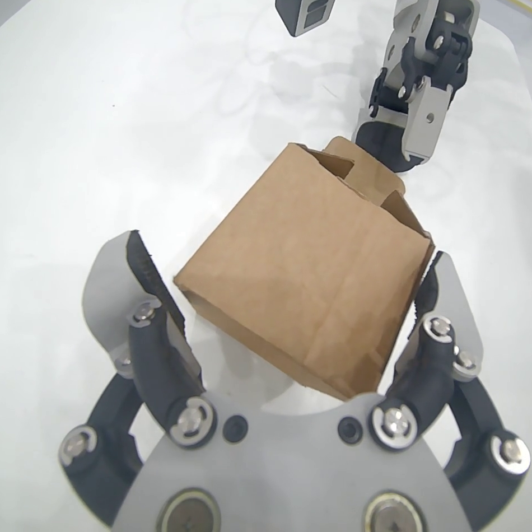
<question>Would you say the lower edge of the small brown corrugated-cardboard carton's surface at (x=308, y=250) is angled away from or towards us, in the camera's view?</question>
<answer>towards</answer>
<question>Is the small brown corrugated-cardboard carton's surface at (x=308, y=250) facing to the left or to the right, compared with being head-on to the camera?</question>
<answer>right</answer>
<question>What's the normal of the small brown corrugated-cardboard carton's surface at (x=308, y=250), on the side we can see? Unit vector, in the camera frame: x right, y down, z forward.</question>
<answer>(0.11, -0.25, -0.96)</answer>
